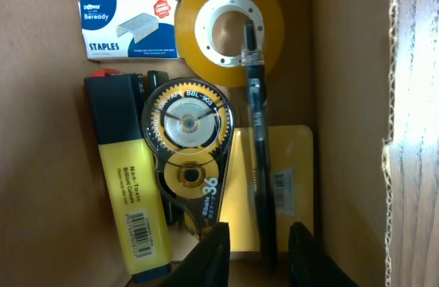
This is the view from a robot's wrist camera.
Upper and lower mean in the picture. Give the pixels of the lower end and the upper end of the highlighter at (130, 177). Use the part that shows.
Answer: (155, 278) and (105, 75)
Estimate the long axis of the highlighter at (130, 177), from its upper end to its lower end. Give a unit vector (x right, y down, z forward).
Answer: x=0.18, y=0.98, z=0.13
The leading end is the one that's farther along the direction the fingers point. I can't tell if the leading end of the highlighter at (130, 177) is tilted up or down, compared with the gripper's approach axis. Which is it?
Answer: up
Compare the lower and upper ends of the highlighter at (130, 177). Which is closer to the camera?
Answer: upper
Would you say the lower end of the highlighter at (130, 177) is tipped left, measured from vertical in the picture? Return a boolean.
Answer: false
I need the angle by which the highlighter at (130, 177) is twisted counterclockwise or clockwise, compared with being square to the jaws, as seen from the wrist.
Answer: 10 deg counterclockwise
